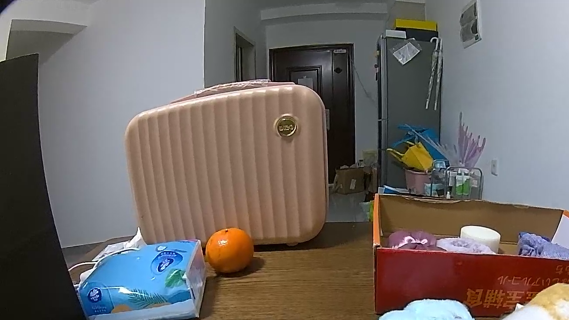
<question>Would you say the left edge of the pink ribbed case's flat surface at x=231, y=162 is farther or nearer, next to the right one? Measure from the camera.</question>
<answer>farther</answer>
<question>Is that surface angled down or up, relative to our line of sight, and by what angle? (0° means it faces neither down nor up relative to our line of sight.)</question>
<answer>7 degrees down</answer>
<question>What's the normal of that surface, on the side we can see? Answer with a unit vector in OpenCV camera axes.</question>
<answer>x=-0.14, y=0.11, z=-0.98</answer>
